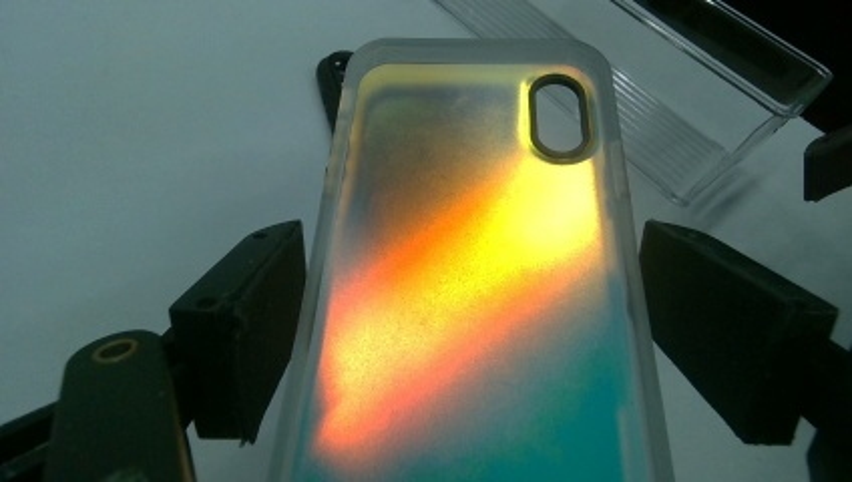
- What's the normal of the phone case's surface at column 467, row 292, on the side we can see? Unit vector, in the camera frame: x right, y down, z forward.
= (-0.07, -0.38, -0.92)
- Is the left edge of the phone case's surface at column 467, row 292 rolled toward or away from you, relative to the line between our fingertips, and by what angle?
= 4° away
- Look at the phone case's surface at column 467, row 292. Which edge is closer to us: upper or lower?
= lower
